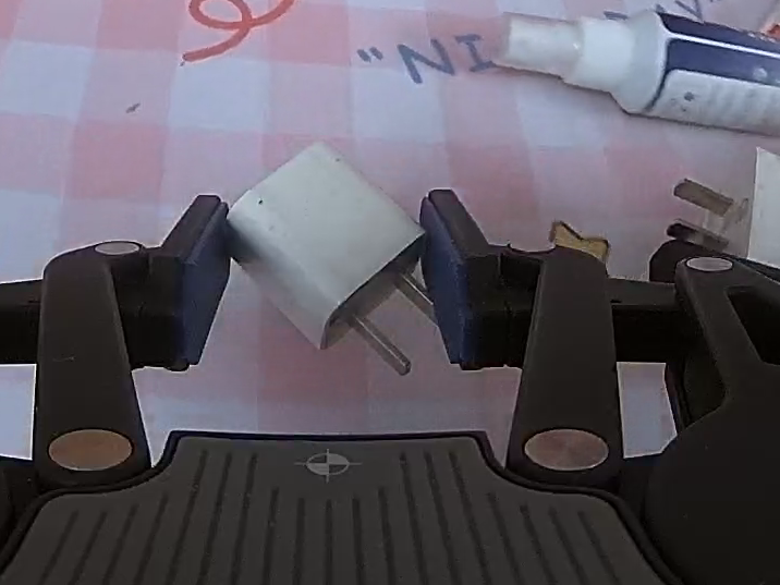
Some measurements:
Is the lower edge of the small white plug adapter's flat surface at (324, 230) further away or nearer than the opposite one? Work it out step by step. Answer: Normal (right, down, forward): [0.08, -0.42, -0.90]
Result: nearer
